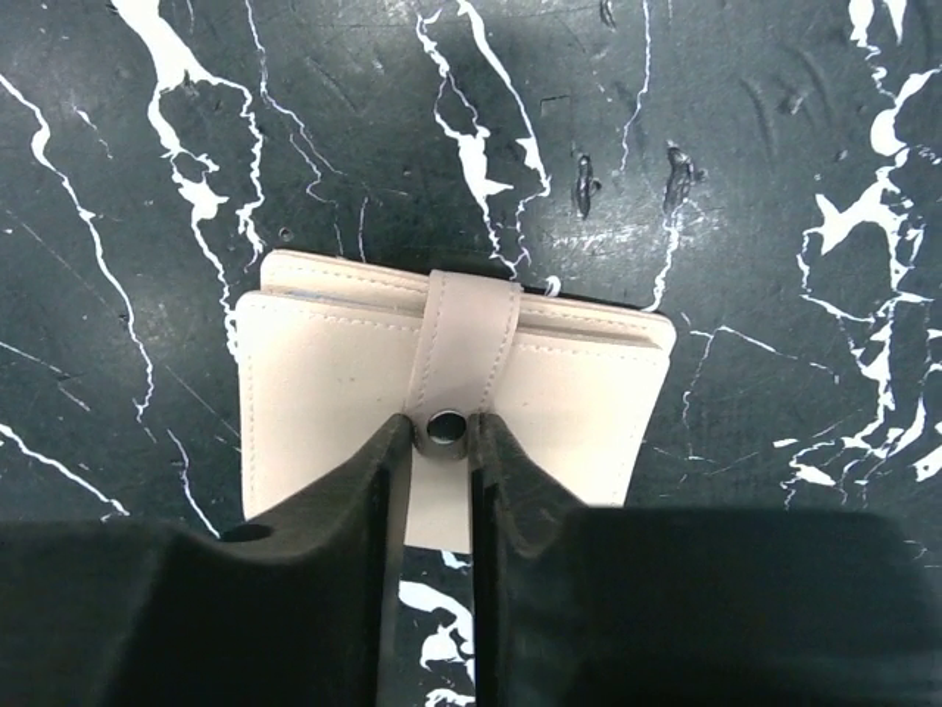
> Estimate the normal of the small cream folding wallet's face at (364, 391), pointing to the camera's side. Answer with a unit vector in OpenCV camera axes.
(0.01, 0.46, -0.89)
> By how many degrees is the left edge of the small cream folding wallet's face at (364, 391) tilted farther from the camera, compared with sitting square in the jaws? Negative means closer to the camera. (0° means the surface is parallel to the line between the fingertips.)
1
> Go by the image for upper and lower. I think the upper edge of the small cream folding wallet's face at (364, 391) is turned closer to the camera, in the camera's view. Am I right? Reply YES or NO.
YES
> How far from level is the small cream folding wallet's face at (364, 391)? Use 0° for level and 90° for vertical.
2°.
